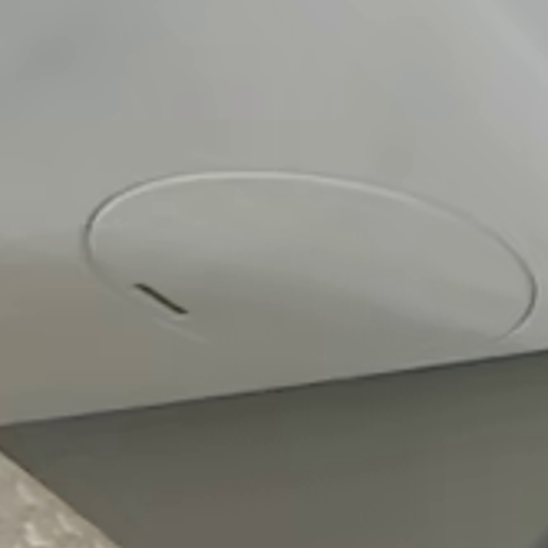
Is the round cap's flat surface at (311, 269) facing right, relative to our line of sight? no
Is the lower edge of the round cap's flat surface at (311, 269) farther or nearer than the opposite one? farther
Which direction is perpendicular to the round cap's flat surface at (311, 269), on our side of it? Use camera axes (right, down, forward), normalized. (-0.23, 0.87, -0.44)
